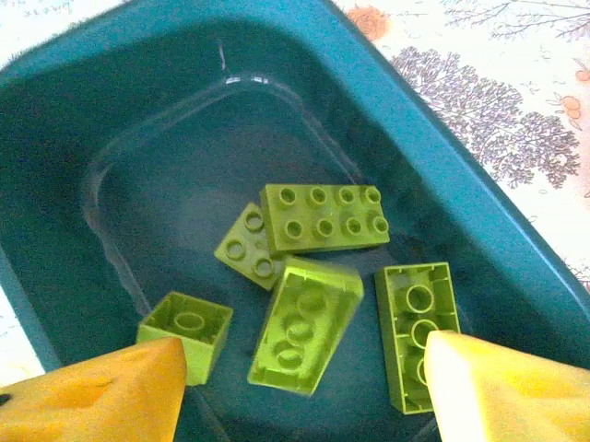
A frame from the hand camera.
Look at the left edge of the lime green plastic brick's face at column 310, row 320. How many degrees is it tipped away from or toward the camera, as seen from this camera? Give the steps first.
Normal (right, down, forward): (0.03, 0.02, -1.00)
Result: 4° toward the camera
